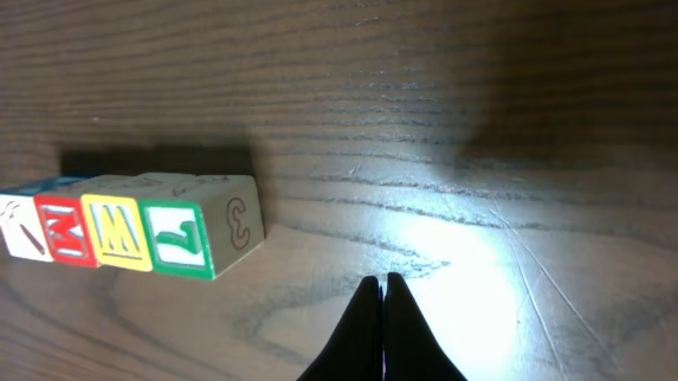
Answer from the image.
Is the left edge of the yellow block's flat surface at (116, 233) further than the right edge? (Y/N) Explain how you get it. Normal (right, down, forward): [-0.42, 0.30, -0.86]
Result: Y
